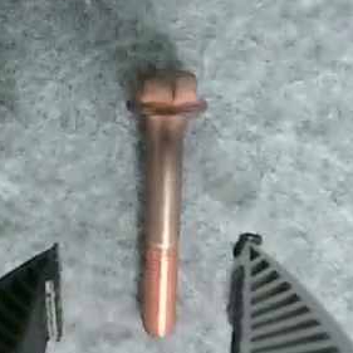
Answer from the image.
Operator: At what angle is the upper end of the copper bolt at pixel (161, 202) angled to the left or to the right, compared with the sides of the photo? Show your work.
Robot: Ends: upper (166, 70); lower (156, 336)
Result: right by 2 degrees
